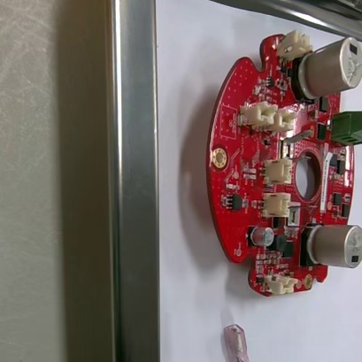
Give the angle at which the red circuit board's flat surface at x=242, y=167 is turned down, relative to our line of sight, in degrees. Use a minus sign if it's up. -10
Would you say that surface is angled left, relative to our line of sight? No.
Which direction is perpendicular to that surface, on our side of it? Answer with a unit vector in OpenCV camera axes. x=0.60, y=-0.10, z=-0.80
